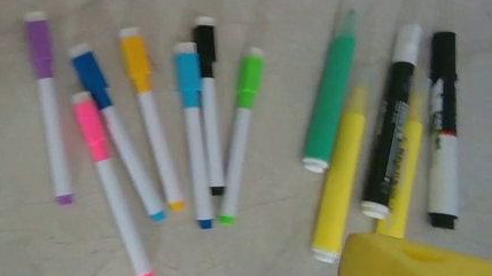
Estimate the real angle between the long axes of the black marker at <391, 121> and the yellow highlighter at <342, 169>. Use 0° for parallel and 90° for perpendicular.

1°.

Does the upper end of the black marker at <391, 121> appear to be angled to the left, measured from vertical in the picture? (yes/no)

No.

